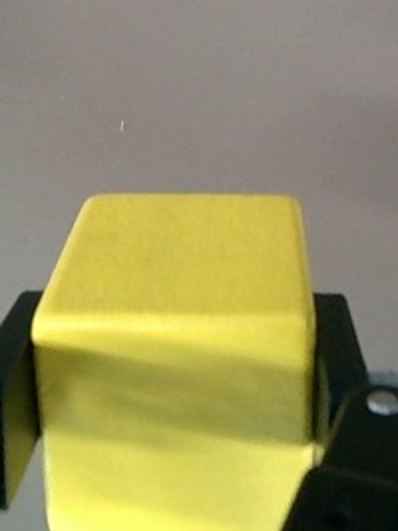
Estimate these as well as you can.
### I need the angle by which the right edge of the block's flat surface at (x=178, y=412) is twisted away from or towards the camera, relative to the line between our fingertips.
2° towards the camera.

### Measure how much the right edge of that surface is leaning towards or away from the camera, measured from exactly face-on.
7° towards the camera.

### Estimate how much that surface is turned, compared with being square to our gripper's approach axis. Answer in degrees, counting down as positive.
4

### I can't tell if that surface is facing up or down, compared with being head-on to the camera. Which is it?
Down.

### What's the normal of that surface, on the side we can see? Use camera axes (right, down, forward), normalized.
[-0.07, 0.43, -0.90]

